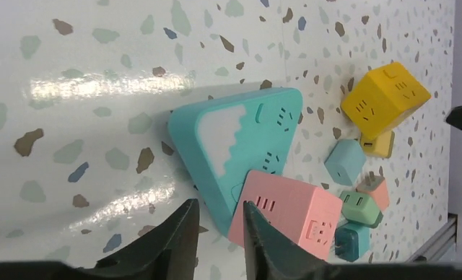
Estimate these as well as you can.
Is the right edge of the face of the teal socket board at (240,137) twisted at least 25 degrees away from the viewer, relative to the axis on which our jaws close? Yes
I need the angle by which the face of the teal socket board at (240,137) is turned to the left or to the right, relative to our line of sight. To the right by 48 degrees
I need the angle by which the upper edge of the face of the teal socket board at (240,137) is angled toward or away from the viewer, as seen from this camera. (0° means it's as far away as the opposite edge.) Toward the viewer by 8 degrees
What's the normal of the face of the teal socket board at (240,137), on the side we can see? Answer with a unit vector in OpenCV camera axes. [0.72, 0.10, -0.69]
